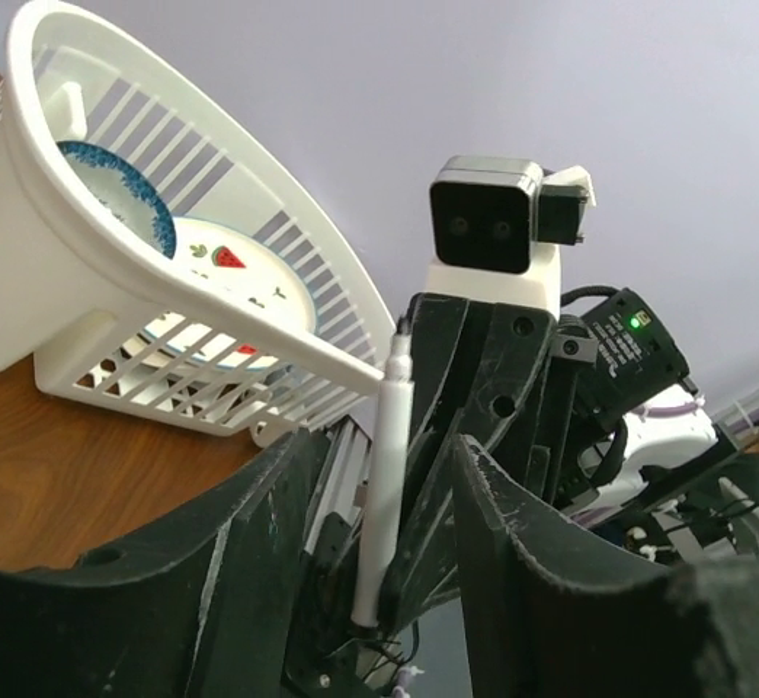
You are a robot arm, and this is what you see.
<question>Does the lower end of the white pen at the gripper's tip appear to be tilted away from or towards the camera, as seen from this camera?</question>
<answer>away from the camera</answer>
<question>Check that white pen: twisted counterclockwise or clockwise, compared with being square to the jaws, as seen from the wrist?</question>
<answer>clockwise</answer>
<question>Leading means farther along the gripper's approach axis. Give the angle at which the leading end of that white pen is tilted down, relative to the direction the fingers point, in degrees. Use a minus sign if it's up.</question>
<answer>-50</answer>
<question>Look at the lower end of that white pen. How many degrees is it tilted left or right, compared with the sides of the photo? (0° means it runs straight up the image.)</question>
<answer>8 degrees left</answer>
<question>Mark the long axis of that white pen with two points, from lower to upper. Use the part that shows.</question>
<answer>x=365, y=627 and x=408, y=318</answer>
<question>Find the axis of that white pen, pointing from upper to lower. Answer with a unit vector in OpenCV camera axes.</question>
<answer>[-0.13, 0.98, 0.14]</answer>
